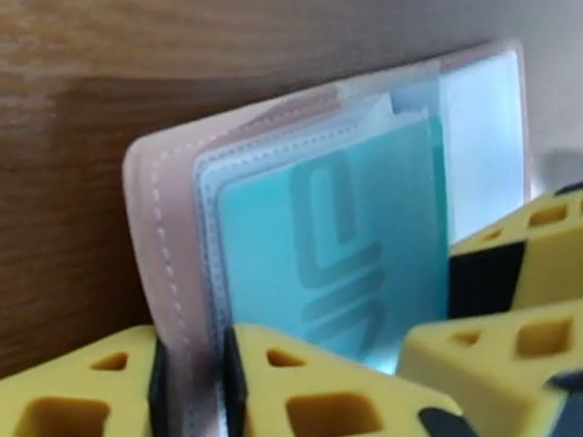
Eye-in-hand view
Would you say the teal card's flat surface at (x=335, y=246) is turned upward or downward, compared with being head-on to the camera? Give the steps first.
Normal (right, down, forward): (0.63, 0.08, -0.78)
Result: downward

